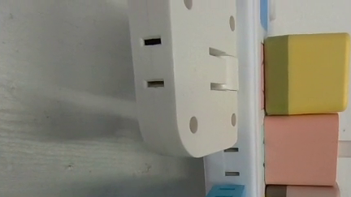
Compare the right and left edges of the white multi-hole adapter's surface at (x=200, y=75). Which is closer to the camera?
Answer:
Left
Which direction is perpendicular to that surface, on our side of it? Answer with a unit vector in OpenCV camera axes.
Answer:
x=0.82, y=-0.04, z=-0.57
